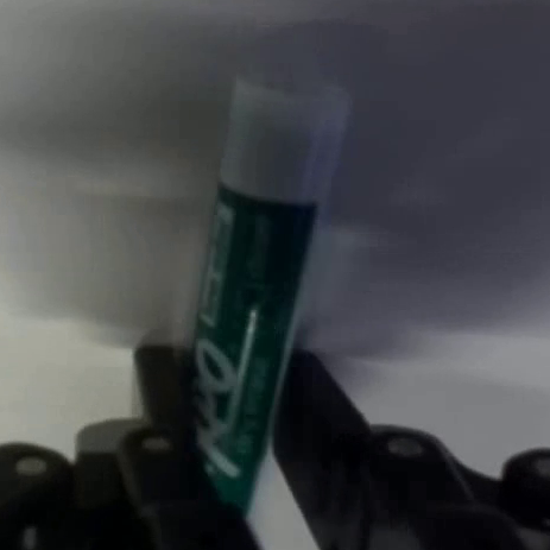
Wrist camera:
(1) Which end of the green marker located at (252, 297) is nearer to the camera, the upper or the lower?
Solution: the upper end
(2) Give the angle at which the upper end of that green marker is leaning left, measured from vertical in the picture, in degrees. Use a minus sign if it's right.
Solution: -10
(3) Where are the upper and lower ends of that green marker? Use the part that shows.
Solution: (288, 83) and (216, 509)
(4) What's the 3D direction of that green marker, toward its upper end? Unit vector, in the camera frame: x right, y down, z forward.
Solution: (0.16, -0.94, -0.32)
